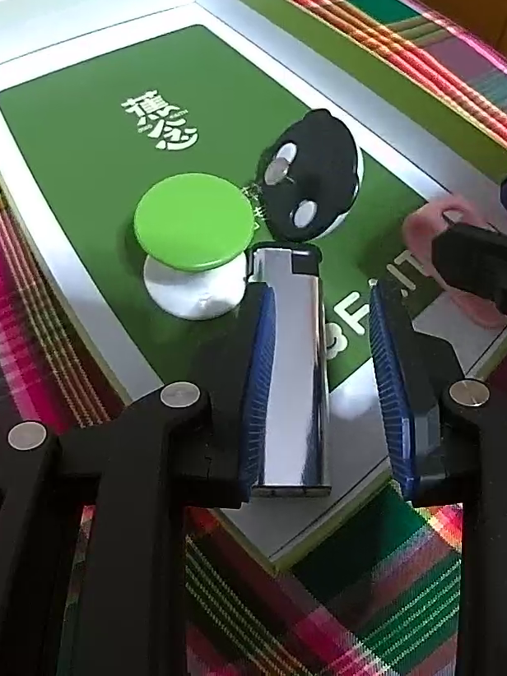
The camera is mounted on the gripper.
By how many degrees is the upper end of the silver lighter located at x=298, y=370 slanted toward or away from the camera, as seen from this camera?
Away by 22°

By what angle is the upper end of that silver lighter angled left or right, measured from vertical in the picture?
Left by 1°

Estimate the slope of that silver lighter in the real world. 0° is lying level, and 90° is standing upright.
1°

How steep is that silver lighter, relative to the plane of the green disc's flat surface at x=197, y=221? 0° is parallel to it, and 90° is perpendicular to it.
1°

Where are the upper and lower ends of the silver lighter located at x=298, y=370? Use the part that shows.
x=296, y=243 and x=302, y=496

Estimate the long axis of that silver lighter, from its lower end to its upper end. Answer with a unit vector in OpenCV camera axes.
x=0.03, y=-0.91, z=0.41

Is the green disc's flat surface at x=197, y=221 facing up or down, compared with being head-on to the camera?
Up

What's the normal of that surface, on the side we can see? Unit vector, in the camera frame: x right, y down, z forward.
x=0.08, y=-0.42, z=-0.91

